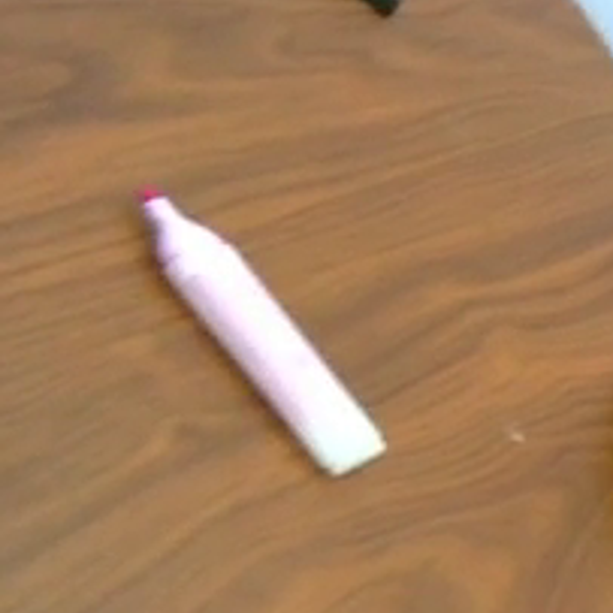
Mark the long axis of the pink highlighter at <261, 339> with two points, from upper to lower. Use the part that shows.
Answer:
<149, 194> and <360, 468>
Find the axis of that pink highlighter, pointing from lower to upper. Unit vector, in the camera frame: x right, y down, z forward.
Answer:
(-0.53, -0.81, 0.25)
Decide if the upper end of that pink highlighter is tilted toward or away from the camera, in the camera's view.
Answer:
Away from the camera.
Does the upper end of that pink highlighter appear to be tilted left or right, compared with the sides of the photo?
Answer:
Left.
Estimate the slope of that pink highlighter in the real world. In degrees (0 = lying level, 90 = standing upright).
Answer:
1°.
